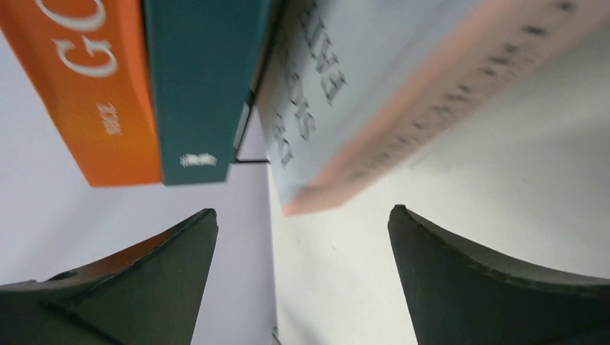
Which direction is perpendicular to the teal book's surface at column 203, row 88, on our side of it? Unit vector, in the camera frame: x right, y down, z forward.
(0.23, 0.88, -0.42)
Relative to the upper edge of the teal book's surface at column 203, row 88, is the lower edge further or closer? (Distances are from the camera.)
further
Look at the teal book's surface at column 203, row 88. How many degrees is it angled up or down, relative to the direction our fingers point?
down by 13°
